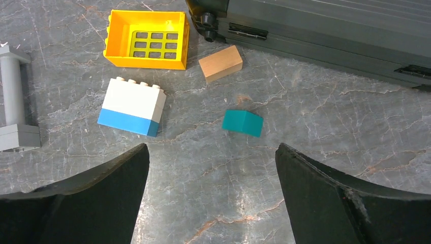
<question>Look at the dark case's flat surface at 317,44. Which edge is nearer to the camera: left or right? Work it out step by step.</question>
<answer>Normal (right, down, forward): x=-0.25, y=0.97, z=-0.03
Result: the right edge</answer>
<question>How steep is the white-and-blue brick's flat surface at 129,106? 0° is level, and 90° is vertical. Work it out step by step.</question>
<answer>Normal (right, down, forward): x=-0.06, y=-0.14, z=-0.99
Up: x=-0.05, y=-0.14, z=-0.99
Result: 1°</answer>
